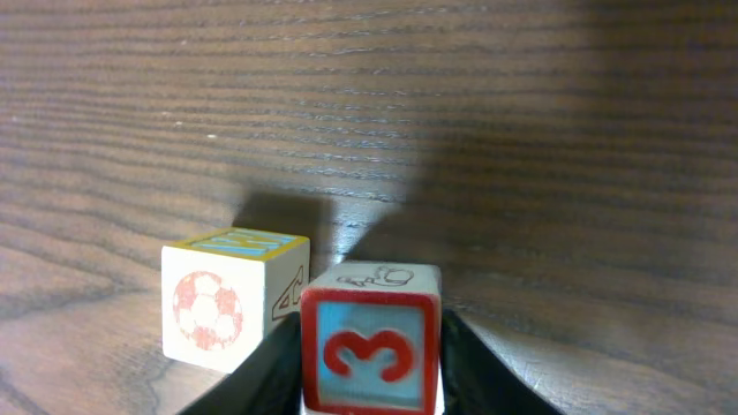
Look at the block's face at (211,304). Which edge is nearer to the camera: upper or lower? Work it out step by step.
Normal (right, down, forward): [-0.23, 0.10, -0.97]
Result: the upper edge
